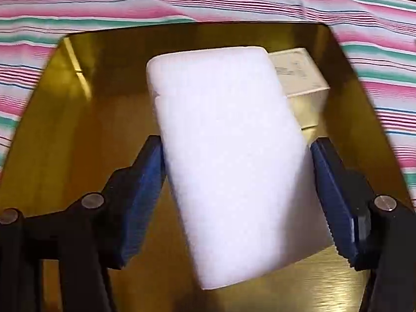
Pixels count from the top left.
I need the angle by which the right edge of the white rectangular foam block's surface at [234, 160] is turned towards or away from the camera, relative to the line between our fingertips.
Away by 6 deg
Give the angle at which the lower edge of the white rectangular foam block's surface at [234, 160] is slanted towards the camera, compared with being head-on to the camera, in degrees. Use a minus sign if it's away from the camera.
15
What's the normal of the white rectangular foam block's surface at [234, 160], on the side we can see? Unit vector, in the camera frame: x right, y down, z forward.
x=0.03, y=-0.28, z=-0.96
